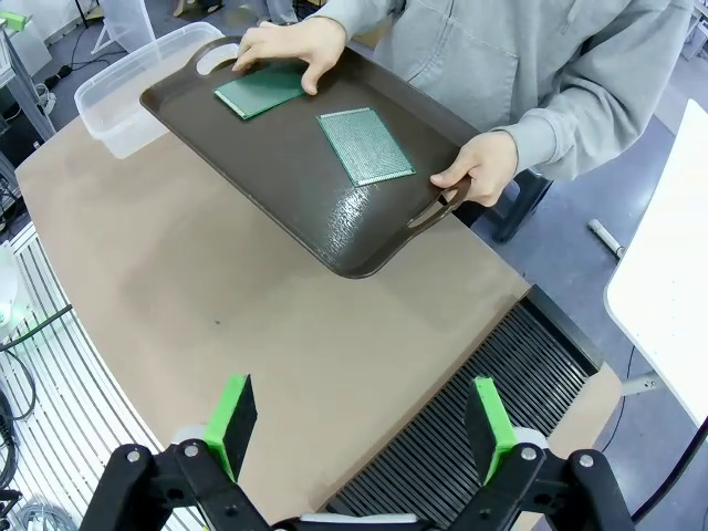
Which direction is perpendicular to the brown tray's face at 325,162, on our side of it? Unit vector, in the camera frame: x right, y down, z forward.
x=0.19, y=-0.43, z=-0.88
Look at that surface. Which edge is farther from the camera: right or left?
The right edge
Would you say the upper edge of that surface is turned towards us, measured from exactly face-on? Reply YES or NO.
NO
